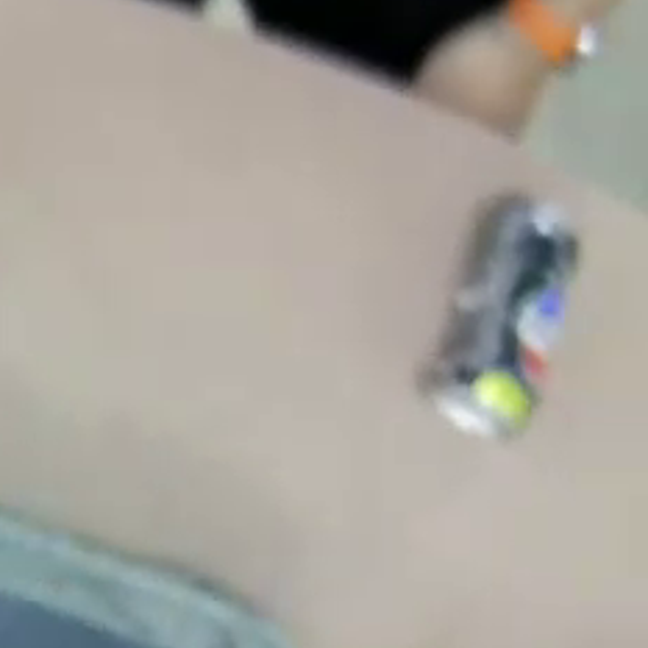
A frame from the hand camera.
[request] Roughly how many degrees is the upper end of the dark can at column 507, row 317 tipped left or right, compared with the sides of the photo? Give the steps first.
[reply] Ends: upper column 542, row 201; lower column 467, row 431
Result: right by 18°
